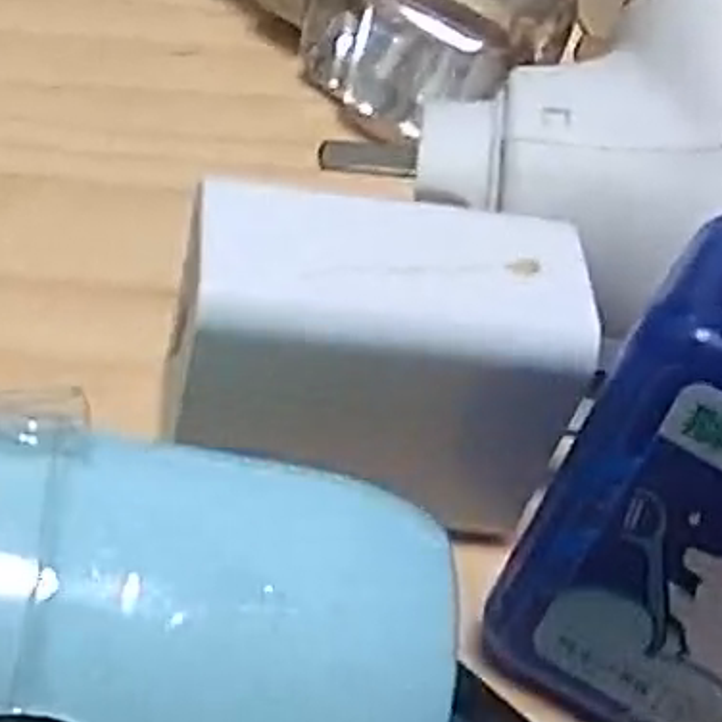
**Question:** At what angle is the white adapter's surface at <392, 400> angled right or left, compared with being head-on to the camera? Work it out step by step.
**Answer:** Normal (right, down, forward): [0.01, 0.70, -0.72]
Result: right by 2°

